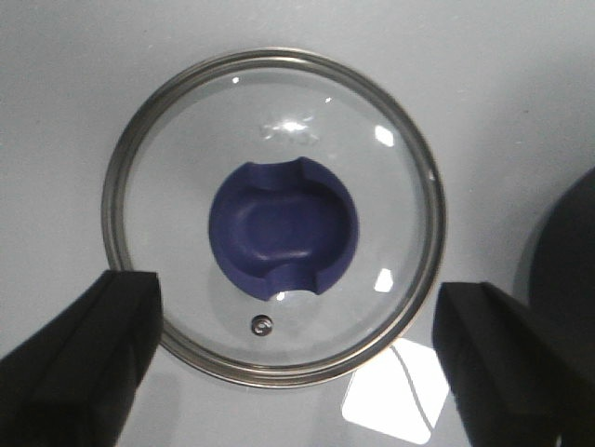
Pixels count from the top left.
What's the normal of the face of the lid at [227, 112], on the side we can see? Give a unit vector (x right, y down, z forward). x=0.06, y=0.06, z=-1.00
